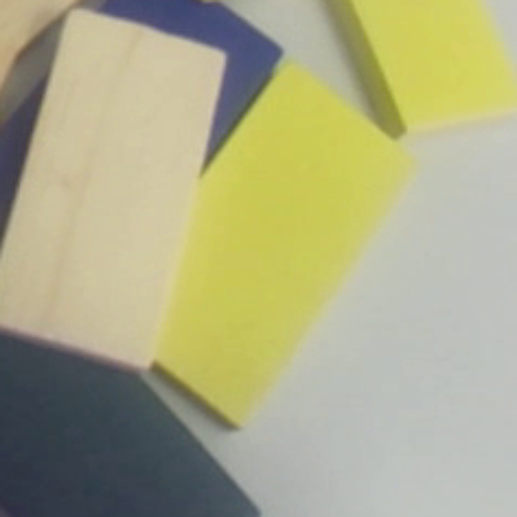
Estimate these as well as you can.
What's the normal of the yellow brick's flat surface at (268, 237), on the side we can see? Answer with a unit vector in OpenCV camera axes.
(0.27, -0.24, -0.93)
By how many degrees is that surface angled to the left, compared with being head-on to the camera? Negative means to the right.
-17
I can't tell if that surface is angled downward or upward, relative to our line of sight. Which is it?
upward
